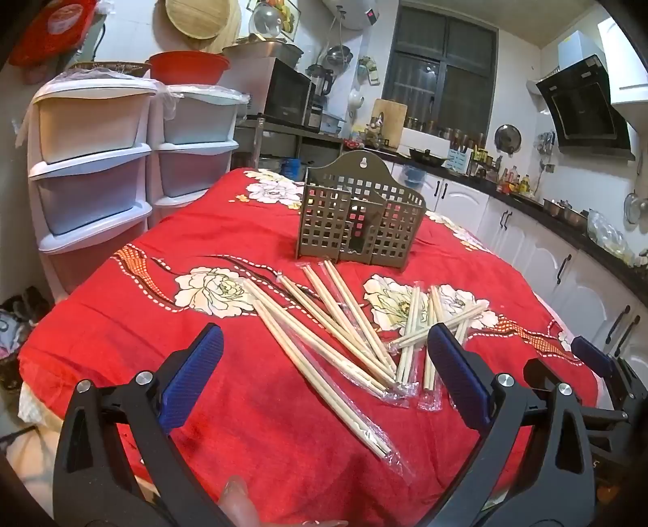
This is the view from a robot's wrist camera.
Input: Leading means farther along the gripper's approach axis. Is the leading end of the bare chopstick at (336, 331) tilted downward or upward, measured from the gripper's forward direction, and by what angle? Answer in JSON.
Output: {"direction": "up", "degrees": 17}
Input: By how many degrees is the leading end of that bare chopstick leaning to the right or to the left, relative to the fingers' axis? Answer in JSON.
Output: {"direction": "left", "degrees": 37}
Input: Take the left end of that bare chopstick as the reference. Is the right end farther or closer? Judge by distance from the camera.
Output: closer
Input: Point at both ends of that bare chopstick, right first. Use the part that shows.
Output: (394, 384) and (280, 276)
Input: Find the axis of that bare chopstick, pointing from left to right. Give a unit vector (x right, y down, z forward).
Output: x=0.59, y=0.45, z=-0.67
